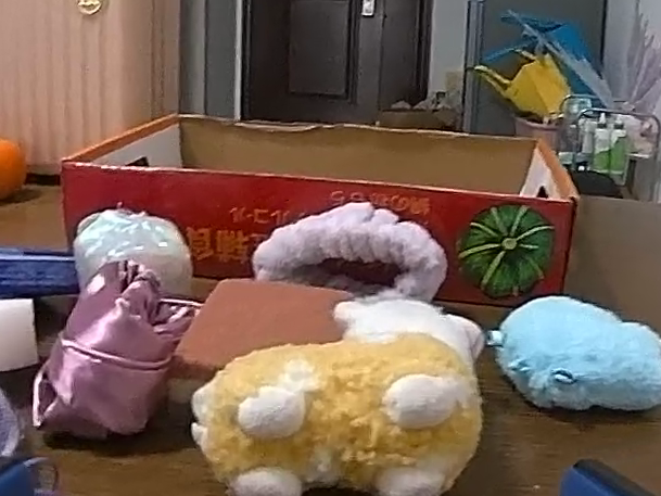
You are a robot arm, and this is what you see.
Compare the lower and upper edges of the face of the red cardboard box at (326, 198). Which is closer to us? the upper edge
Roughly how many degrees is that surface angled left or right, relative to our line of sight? left by 10°
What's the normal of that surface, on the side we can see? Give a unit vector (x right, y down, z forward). [-0.16, 0.32, -0.93]
